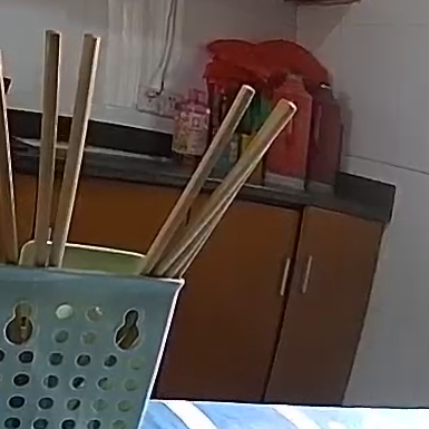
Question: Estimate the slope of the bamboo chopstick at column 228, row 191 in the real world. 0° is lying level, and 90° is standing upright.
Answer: 63 degrees.

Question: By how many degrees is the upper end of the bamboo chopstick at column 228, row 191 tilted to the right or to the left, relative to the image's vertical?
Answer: 35 degrees to the right.

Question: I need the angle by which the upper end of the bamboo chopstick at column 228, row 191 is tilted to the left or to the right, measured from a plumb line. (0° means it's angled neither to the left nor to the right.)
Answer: 26 degrees to the right.

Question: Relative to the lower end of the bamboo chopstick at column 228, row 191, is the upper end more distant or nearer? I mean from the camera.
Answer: Nearer.

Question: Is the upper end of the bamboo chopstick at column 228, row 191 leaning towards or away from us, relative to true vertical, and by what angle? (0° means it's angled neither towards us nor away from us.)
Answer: 7 degrees towards us.

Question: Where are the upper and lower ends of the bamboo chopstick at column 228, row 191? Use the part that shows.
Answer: column 289, row 101 and column 164, row 280

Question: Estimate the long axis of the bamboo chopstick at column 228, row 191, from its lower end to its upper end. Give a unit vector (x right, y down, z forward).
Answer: x=0.60, y=-0.78, z=-0.18

